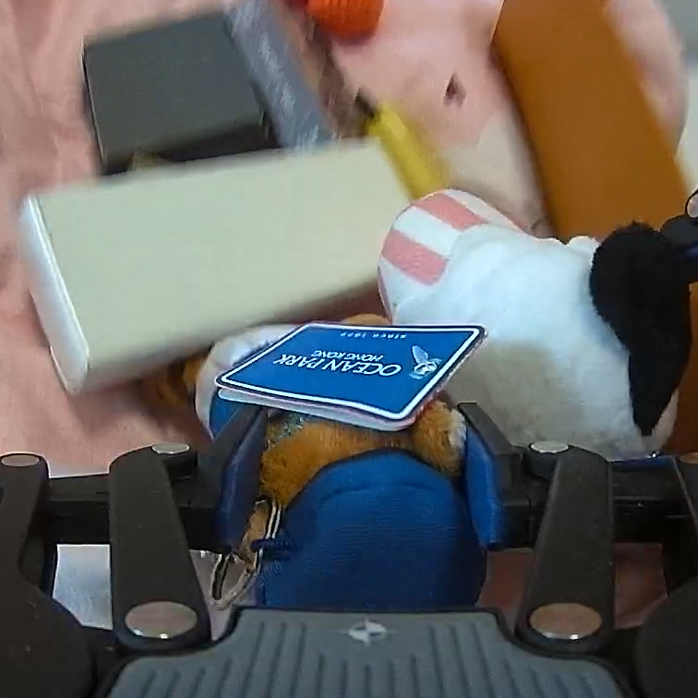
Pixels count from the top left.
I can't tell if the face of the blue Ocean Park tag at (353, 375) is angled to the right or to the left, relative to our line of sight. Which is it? left
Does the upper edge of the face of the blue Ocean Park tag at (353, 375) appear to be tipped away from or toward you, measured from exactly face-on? away
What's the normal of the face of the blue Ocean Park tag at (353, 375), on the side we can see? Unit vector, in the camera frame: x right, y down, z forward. x=-0.16, y=-0.86, z=-0.48
